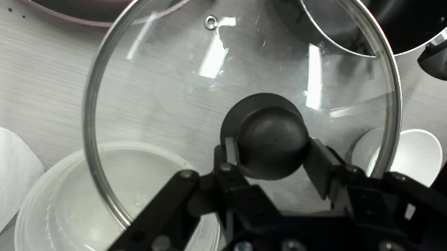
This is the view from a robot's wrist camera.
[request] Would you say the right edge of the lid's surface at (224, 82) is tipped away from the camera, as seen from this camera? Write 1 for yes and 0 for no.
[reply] 1
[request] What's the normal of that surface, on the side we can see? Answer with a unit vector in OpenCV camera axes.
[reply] (0.14, 0.29, -0.95)
